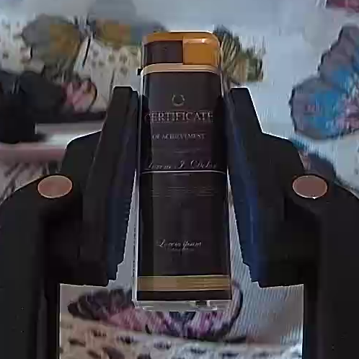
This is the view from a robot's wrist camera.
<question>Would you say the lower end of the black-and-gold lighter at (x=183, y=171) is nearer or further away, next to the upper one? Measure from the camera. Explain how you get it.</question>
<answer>Ends: lower (x=181, y=308); upper (x=186, y=31)
Axis, upper to lower (right, down, forward): [-0.02, 0.95, -0.31]
Result: Nearer.</answer>
